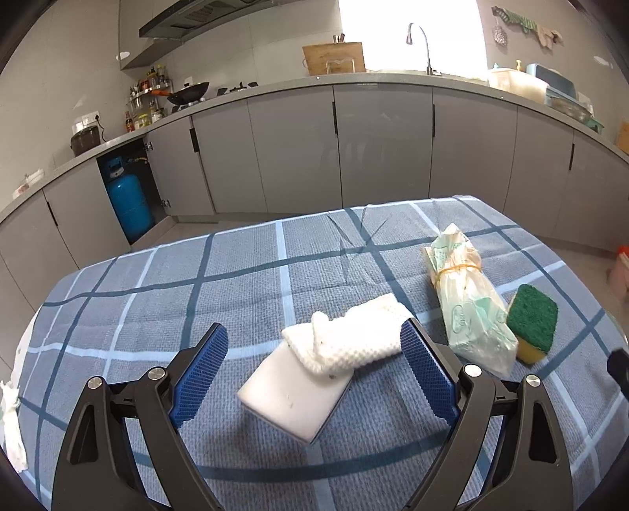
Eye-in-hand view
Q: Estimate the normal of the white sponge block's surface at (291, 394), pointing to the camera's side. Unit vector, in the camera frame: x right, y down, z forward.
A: x=-0.04, y=-0.73, z=-0.68
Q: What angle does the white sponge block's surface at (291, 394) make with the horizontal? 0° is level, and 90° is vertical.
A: 6 degrees.
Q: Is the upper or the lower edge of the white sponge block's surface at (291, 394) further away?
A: The upper edge.
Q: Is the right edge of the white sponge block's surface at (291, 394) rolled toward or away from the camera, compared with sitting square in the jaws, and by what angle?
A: 4 degrees toward the camera.
